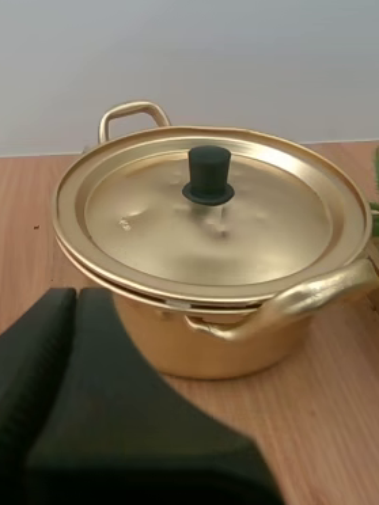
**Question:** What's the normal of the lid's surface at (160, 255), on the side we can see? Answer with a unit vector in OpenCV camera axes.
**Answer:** x=0.04, y=-0.77, z=-0.64

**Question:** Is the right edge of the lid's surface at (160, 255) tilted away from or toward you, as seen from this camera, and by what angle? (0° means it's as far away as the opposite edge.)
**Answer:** 1 deg away

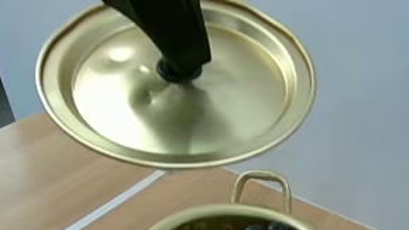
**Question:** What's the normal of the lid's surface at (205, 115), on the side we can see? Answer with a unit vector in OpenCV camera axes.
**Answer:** x=0.05, y=-0.75, z=-0.66

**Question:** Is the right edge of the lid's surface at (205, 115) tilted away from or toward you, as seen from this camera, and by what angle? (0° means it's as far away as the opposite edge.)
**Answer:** 4 deg away

